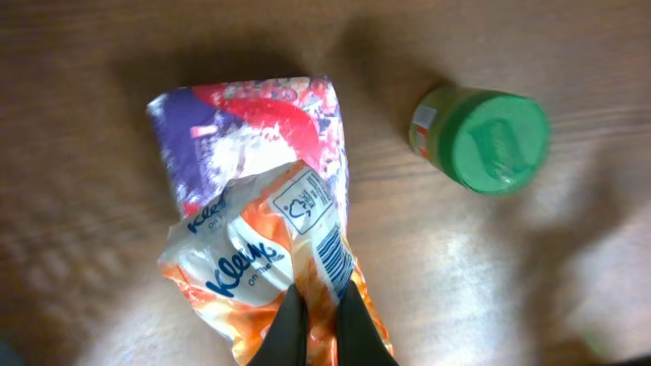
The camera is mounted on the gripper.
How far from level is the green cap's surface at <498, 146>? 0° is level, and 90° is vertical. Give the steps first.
Normal (right, down, forward): (0.10, 0.32, -0.94)
Up: (0.11, 0.33, -0.94)
Result: 1°
